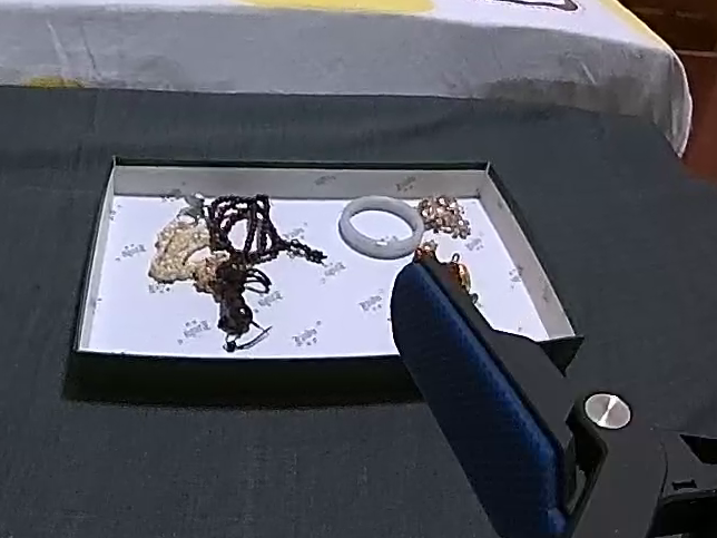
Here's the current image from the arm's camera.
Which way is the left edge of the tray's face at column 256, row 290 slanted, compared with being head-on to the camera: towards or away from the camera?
towards
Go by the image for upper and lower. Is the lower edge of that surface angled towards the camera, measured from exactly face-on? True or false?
true
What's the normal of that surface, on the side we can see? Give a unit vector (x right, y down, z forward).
x=0.18, y=-0.73, z=-0.66
